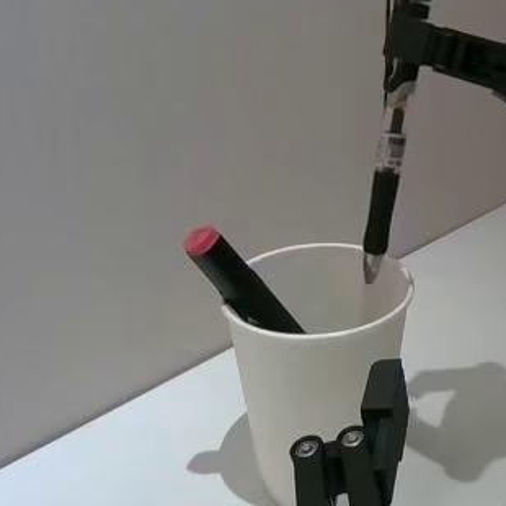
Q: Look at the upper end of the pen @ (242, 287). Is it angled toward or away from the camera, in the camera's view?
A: Toward
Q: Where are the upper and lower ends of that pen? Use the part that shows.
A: (189, 233) and (294, 339)
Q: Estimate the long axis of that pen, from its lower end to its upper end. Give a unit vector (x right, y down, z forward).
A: [-0.58, -0.66, -0.49]
